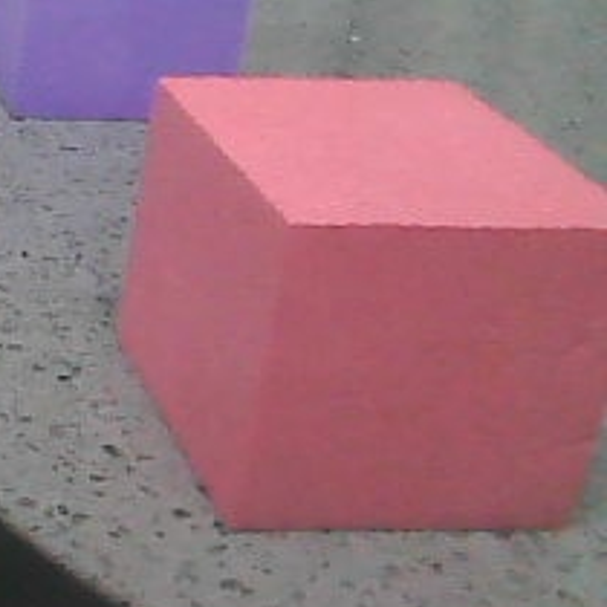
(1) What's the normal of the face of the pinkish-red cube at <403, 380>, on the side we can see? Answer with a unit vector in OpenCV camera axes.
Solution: (0.36, 0.52, -0.77)
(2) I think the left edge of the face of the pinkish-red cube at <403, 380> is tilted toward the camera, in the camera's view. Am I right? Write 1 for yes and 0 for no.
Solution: 1
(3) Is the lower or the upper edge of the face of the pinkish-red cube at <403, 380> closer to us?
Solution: Upper
